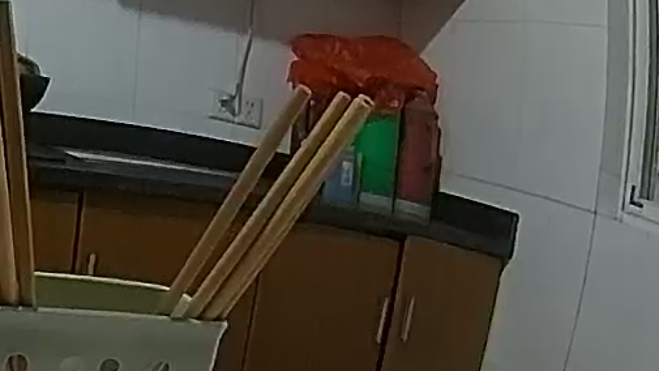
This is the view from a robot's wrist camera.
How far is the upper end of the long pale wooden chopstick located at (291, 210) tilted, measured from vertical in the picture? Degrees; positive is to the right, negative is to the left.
35

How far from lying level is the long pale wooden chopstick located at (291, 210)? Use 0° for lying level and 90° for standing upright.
63 deg

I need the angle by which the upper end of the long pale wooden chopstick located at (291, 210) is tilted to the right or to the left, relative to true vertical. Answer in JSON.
{"direction": "right", "degrees": 26}

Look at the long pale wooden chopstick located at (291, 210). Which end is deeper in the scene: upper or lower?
Lower

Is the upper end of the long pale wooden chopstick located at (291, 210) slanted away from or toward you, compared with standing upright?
Toward

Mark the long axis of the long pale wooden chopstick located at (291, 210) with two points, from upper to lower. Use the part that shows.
(367, 97) and (209, 322)

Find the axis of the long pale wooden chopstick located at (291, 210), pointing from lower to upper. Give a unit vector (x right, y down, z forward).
x=0.60, y=-0.79, z=-0.14

